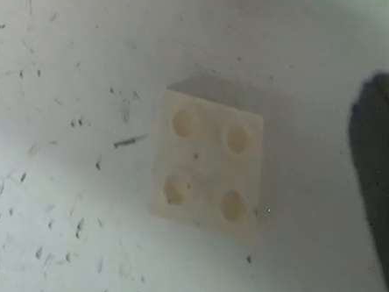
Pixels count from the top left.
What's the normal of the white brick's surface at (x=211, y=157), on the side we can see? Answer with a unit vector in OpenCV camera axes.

(0.13, -0.02, -0.99)

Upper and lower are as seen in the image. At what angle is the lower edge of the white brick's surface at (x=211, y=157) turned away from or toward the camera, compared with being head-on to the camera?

0°

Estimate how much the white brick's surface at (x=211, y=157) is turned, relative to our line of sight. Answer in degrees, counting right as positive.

9

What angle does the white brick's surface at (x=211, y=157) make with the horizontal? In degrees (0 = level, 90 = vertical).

2°

